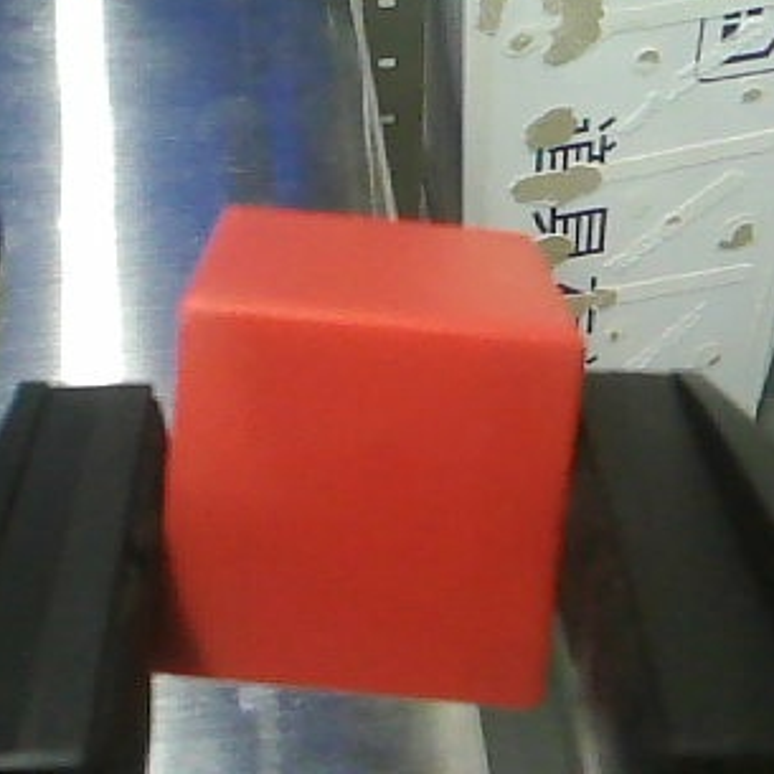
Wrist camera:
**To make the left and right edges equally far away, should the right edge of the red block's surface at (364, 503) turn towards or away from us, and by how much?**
Turn it 1 deg towards us.

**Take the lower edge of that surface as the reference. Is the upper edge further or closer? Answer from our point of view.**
Closer.

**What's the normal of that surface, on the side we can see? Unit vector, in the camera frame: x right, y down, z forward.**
[0.03, 0.40, -0.92]

